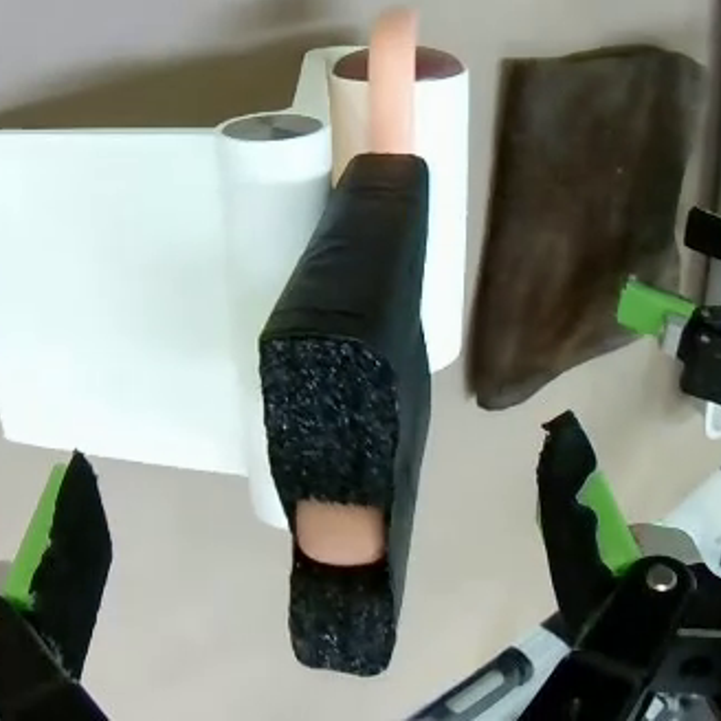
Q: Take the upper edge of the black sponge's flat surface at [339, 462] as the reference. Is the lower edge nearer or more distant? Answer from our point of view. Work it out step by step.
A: Normal (right, down, forward): x=-0.09, y=0.52, z=-0.85
Result: More distant.
